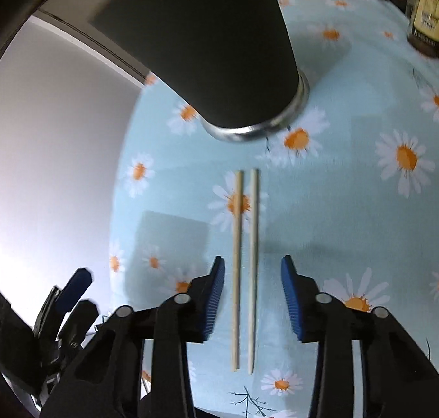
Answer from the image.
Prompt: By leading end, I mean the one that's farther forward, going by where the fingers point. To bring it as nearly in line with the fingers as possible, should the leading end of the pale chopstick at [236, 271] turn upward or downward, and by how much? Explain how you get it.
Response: Ends: upper [239, 170]; lower [235, 371]
Axis, lower to upper (right, down, forward): (0.04, -0.99, 0.12)
Fingers: (0.15, -0.23, 0.96)
Result: Turn it downward by 69°

